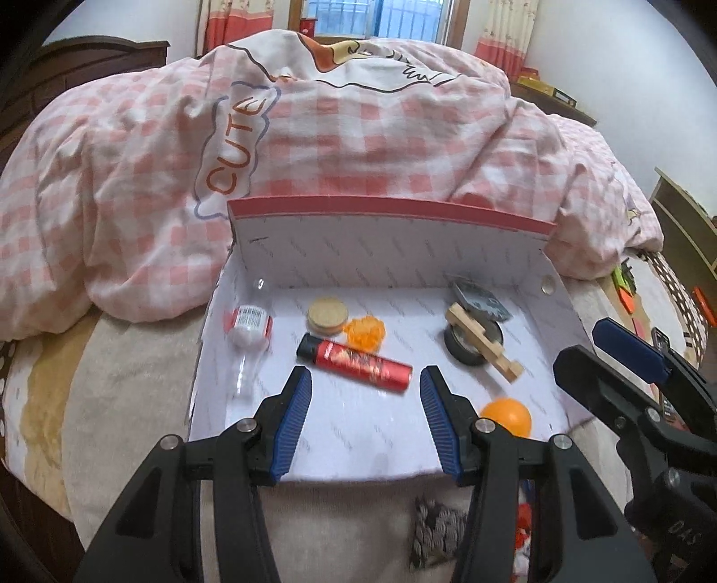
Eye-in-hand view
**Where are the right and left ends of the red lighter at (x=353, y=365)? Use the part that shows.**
(x=409, y=383) and (x=298, y=346)

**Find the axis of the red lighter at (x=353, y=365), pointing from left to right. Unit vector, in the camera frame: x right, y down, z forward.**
x=0.95, y=0.29, z=-0.13

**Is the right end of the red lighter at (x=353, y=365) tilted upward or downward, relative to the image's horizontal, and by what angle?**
Down by 18°

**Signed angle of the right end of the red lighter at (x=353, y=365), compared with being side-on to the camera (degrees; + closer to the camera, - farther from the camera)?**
4

